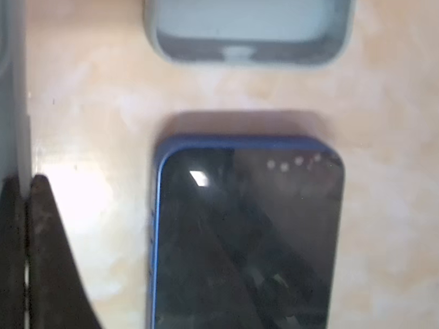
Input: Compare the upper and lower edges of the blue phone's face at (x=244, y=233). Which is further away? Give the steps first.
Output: Normal (right, down, forward): [0.38, 0.52, -0.77]
Result: the lower edge
